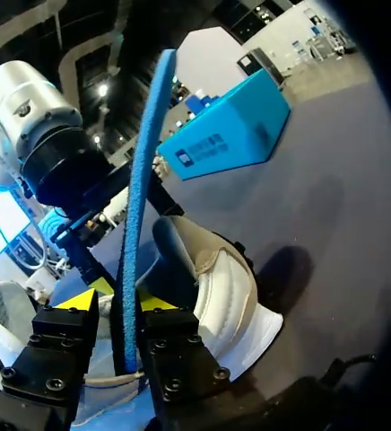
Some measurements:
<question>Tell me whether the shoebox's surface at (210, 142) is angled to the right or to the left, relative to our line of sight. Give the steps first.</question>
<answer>Normal (right, down, forward): x=-0.62, y=0.68, z=-0.39
Result: To the left</answer>
